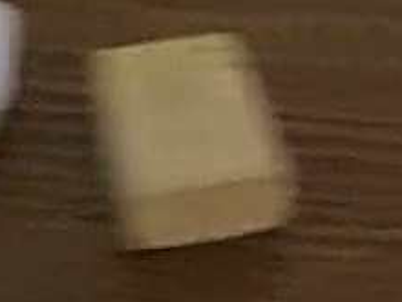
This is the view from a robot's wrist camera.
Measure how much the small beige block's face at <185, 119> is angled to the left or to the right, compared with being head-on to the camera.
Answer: To the left by 4 degrees.
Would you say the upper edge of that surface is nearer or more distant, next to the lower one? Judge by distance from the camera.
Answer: More distant.
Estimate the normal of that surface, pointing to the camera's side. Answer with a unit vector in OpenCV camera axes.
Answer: [-0.05, -0.68, -0.73]
